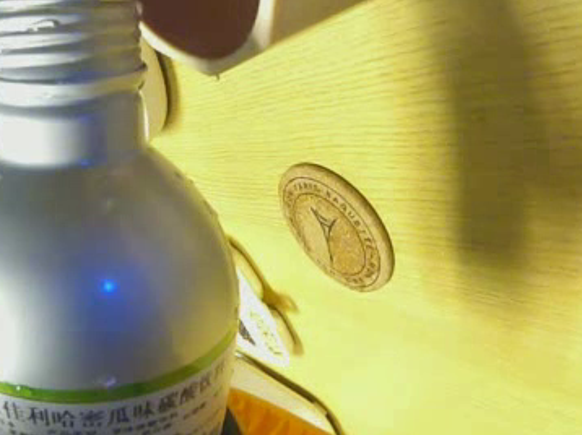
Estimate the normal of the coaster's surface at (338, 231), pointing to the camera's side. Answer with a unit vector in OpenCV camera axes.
[-0.74, 0.51, -0.44]

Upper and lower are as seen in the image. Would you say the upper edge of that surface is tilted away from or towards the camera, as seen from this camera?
Towards the camera.

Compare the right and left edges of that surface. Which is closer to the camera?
The right edge.

